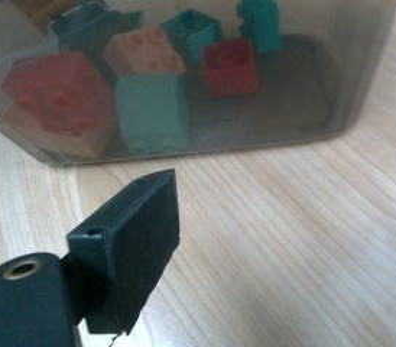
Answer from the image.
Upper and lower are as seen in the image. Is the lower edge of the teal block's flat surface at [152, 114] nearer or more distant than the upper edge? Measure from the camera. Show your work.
Normal (right, down, forward): (-0.05, 0.81, -0.59)
Result: more distant
